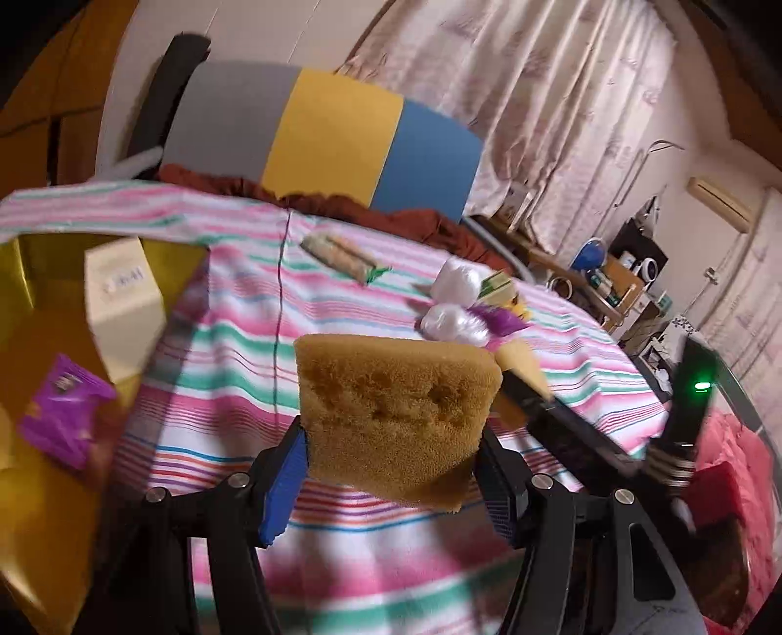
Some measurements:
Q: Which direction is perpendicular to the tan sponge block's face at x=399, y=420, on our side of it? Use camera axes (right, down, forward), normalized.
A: [-0.13, 0.06, -0.99]
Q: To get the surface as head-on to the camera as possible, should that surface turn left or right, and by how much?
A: turn it right by 7°
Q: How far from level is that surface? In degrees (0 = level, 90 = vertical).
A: 66°
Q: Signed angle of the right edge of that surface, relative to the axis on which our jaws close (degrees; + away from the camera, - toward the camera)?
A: -9
